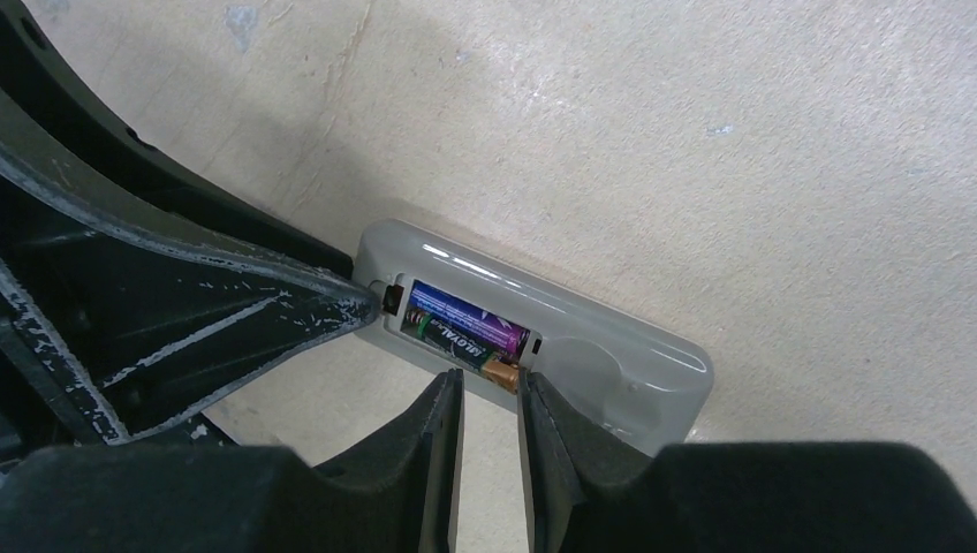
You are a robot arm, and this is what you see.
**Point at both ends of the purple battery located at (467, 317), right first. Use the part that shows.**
(524, 344) and (411, 289)

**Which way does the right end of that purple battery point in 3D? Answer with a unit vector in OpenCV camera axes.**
[0.88, 0.41, -0.25]

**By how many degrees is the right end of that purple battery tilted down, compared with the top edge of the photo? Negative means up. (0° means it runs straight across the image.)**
26

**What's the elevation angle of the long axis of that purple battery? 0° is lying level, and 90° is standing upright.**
1°

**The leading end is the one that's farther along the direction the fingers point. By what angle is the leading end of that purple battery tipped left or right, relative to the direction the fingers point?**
63° left

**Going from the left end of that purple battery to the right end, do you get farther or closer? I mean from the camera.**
Closer

